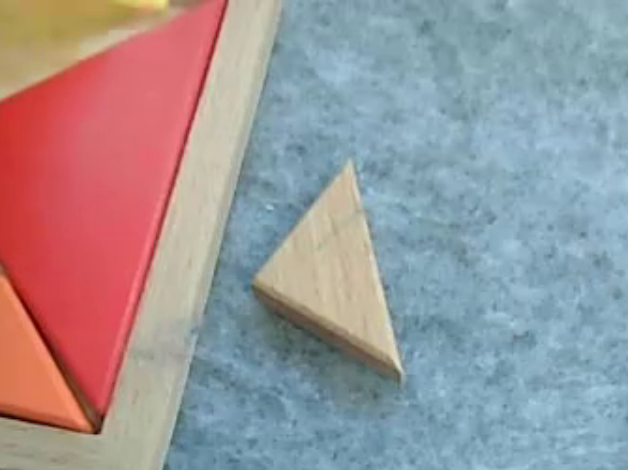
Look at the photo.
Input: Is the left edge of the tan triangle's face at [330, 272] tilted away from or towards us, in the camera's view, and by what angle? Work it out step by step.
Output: Normal (right, down, forward): x=-0.03, y=-0.51, z=-0.86
Result: Away by 1 deg.
